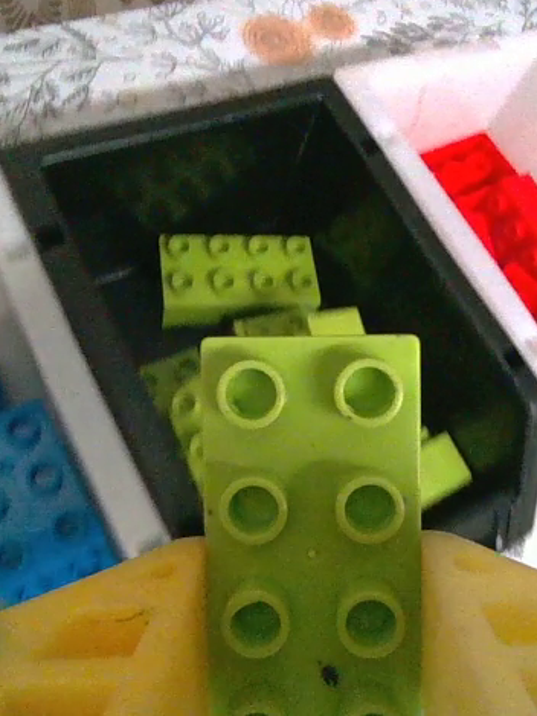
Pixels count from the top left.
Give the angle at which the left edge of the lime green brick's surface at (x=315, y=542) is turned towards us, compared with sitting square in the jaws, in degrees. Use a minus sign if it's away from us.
-1

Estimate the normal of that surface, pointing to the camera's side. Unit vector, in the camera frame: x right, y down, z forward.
[-0.10, 0.00, -1.00]

